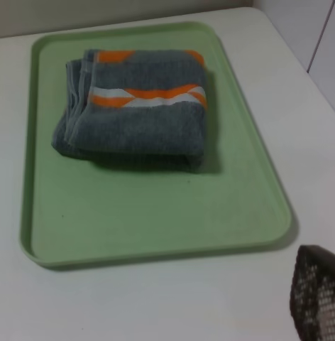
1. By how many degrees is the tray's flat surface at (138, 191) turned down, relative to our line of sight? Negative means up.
-37
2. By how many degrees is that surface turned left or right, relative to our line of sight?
1 degree right
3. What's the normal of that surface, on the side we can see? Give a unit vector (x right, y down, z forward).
[0.07, -0.64, -0.77]
